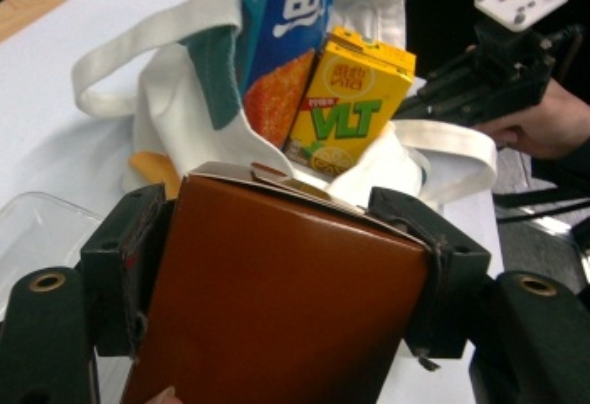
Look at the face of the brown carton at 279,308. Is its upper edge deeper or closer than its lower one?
Closer
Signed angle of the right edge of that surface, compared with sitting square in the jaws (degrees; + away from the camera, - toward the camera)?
-4
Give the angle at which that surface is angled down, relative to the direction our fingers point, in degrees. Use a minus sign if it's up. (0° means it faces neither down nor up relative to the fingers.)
-10
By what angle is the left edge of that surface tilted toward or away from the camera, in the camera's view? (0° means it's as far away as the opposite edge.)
Toward the camera by 3 degrees
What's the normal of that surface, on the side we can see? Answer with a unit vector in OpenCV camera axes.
[0.09, 0.12, -0.99]
